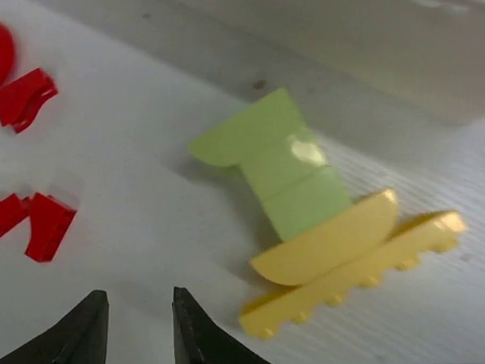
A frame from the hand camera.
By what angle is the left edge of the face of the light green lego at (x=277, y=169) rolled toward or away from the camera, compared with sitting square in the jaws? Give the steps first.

Normal (right, down, forward): [-0.02, -0.13, -0.99]
Line between the fingertips: [0.98, 0.00, 0.19]
Result: 12 degrees away.

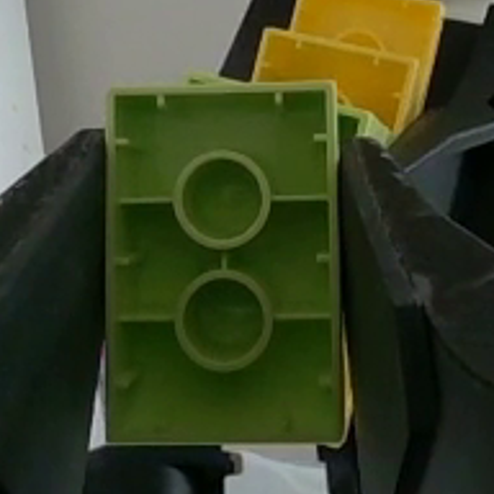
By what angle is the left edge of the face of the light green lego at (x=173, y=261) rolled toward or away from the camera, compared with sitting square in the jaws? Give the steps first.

Normal (right, down, forward): [-0.08, -0.11, -0.99]
Line between the fingertips: [1.00, 0.00, -0.04]
Result: 2 degrees away.

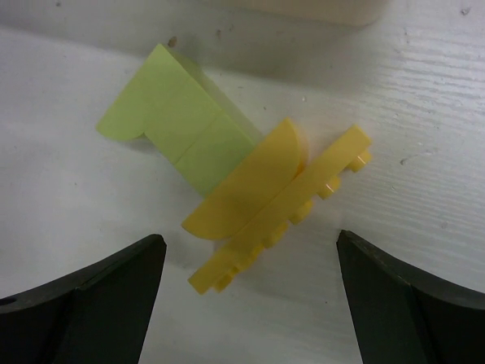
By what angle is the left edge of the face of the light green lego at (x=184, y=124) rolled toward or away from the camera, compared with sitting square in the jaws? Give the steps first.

Normal (right, down, forward): [-0.30, 0.12, -0.95]
Line between the fingertips: [1.00, -0.01, -0.07]
Result: 14 degrees away.

